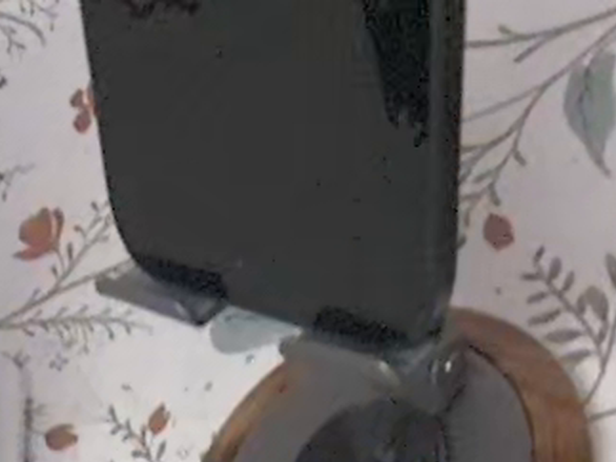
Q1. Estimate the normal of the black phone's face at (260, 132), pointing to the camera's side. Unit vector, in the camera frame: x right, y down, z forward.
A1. x=-0.54, y=0.32, z=-0.78

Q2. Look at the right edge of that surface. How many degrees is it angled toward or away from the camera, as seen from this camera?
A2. Toward by 36 degrees

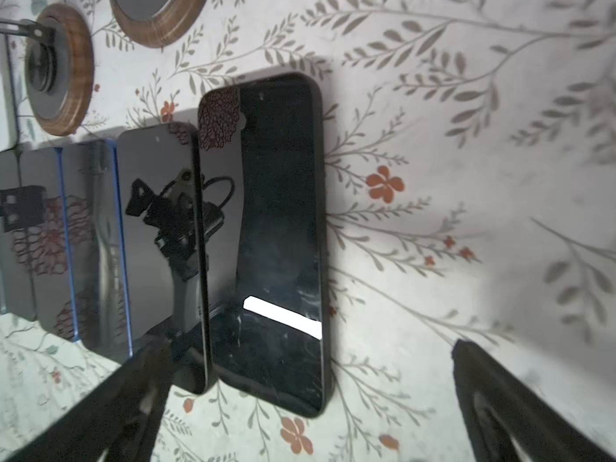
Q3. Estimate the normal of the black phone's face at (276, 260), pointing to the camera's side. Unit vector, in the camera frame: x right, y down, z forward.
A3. x=-0.48, y=0.20, z=-0.85

